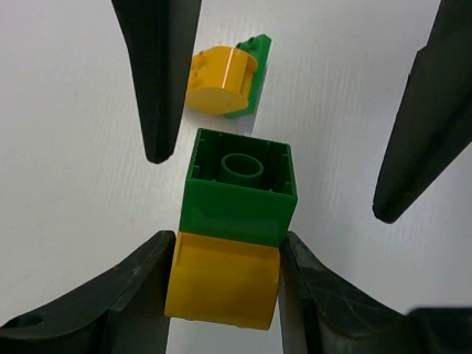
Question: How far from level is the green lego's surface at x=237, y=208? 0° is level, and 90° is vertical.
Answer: 46 deg.

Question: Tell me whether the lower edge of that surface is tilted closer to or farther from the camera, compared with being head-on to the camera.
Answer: Farther.

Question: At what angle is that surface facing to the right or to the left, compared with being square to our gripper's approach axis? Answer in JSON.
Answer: {"direction": "left", "degrees": 2}

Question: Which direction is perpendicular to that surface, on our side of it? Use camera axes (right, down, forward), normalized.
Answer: (-0.05, 0.55, -0.83)

